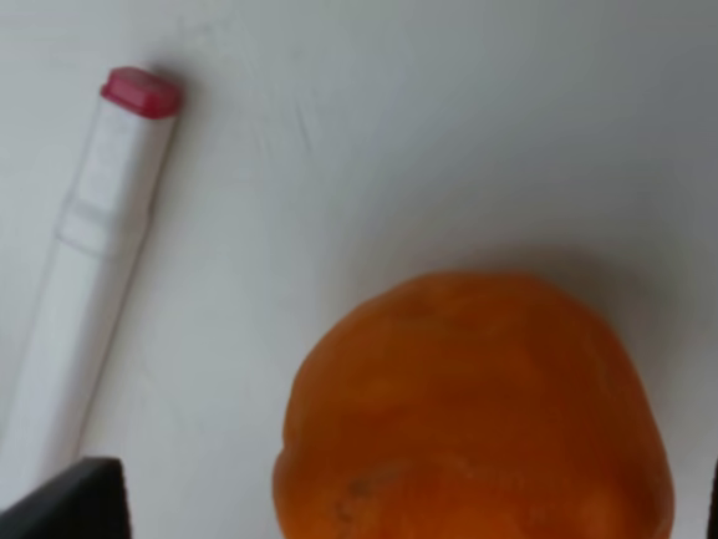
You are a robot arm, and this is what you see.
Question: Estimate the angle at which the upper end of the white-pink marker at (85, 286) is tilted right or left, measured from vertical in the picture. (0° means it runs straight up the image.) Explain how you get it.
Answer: Ends: upper (148, 73); lower (18, 510)
Result: Right by 17°

